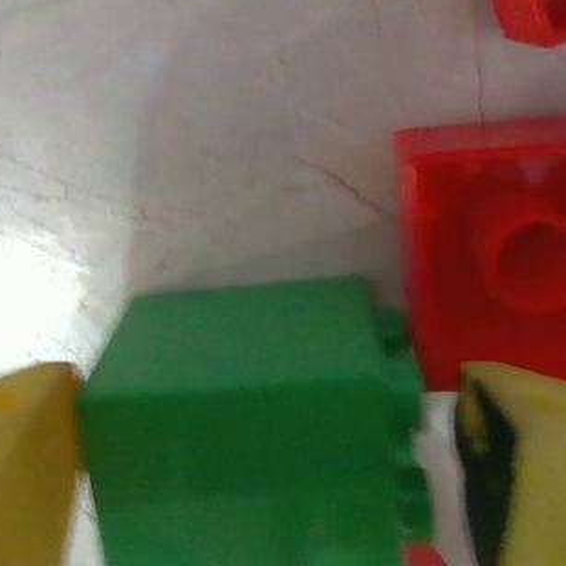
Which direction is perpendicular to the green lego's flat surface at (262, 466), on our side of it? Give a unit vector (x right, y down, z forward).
(-0.02, 0.31, -0.95)

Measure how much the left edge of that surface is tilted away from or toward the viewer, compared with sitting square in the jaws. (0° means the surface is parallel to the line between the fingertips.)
Away by 2 degrees

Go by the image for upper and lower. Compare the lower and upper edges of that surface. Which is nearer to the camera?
Upper

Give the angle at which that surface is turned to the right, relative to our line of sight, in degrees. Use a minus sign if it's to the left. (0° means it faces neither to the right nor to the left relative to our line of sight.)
-3

